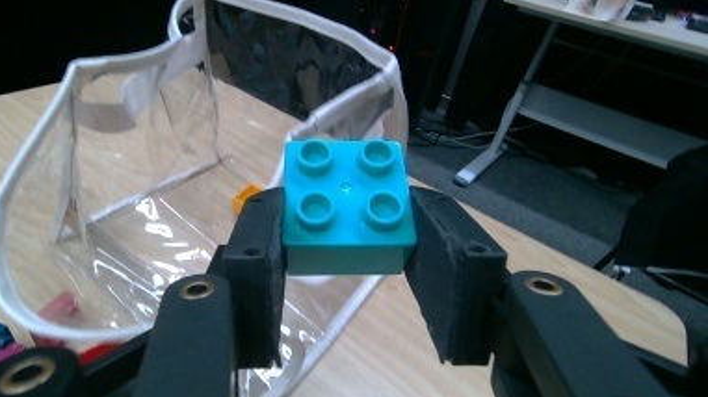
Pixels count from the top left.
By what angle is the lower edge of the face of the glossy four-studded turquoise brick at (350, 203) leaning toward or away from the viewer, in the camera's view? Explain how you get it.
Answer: Normal (right, down, forward): x=0.07, y=-0.56, z=-0.82
Result: 34° toward the viewer.
